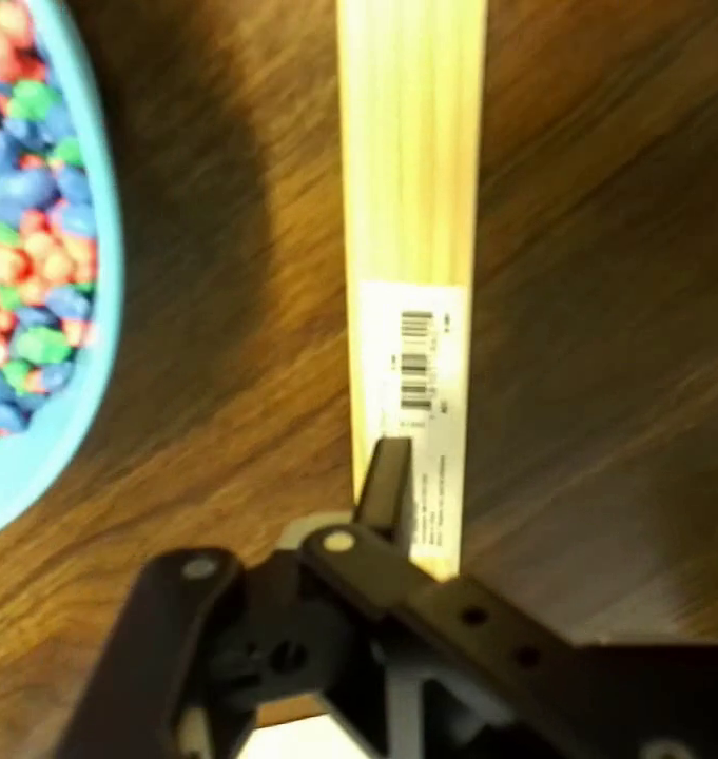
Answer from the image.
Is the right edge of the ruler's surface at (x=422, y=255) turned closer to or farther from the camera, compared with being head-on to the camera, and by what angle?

4 degrees closer.

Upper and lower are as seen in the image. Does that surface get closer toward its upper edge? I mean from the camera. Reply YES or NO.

YES

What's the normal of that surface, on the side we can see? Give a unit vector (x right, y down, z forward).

[-0.14, 0.51, -0.85]

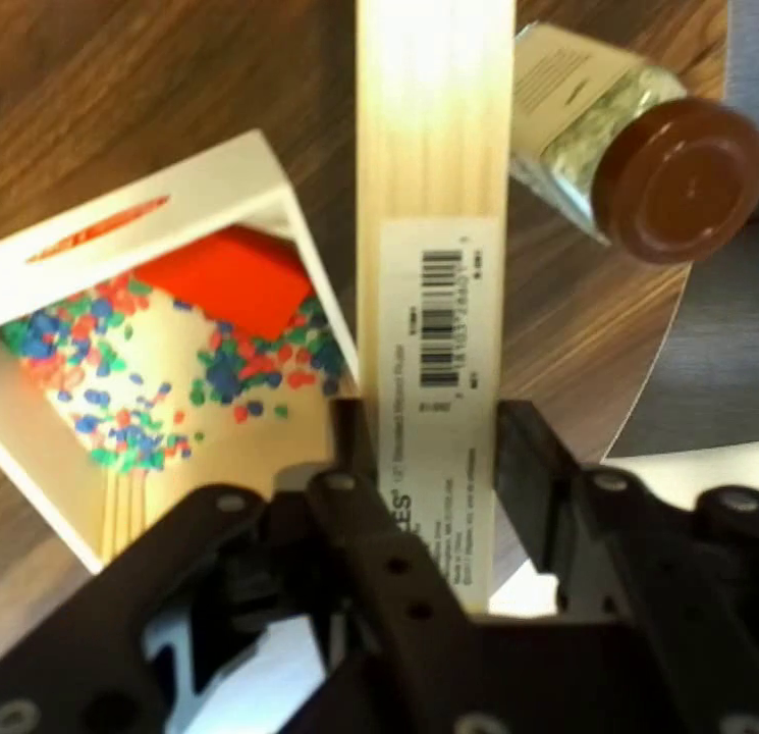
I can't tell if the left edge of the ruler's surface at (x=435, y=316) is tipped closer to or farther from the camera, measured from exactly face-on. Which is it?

Closer.

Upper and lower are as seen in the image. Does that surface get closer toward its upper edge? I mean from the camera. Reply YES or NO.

YES

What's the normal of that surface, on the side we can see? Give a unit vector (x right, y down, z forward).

[0.12, 0.22, -0.97]

